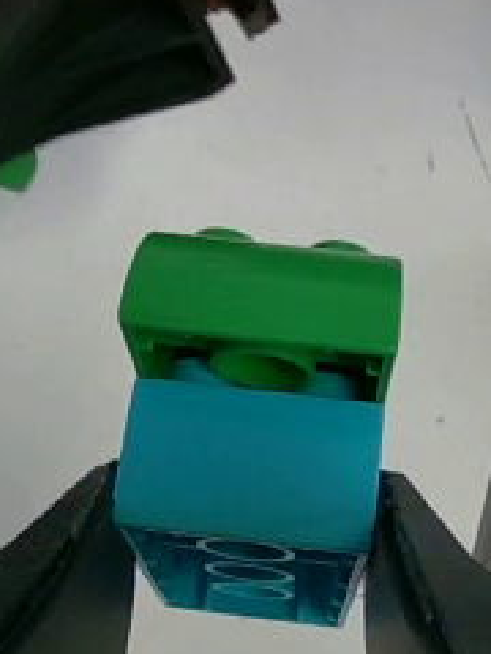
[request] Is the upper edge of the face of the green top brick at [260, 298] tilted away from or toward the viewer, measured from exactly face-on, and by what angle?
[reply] away by 30 deg
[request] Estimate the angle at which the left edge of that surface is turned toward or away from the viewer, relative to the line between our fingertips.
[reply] toward by 2 deg
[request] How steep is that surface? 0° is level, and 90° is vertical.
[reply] 36 deg
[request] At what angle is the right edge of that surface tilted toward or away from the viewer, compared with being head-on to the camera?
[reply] away by 1 deg
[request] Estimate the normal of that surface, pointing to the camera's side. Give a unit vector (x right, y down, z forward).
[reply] (0.00, -0.48, -0.88)
